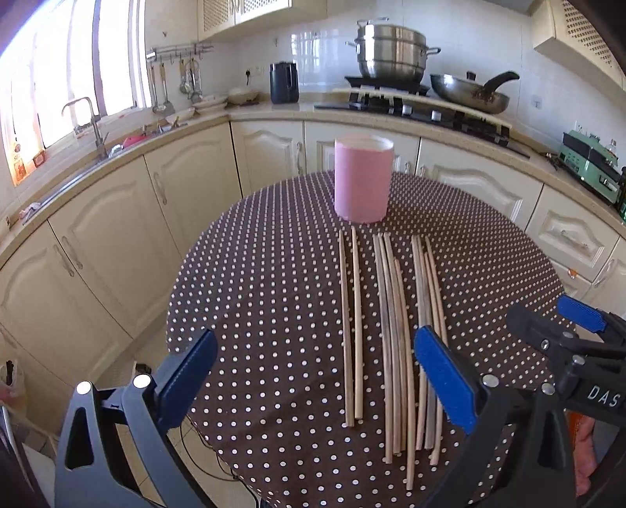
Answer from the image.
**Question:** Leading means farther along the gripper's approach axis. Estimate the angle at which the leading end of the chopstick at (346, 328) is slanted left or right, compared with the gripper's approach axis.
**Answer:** right by 3 degrees

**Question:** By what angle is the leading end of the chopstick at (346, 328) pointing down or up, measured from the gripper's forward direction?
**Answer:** up by 28 degrees

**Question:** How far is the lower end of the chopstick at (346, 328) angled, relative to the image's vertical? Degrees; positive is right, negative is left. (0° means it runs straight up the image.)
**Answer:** 3

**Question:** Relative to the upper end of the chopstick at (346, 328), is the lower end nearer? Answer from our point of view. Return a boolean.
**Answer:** true

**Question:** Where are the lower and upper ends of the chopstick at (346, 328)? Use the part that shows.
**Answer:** (349, 427) and (340, 229)

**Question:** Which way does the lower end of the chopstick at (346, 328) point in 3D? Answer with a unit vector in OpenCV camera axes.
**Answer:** [-0.04, 0.66, -0.75]

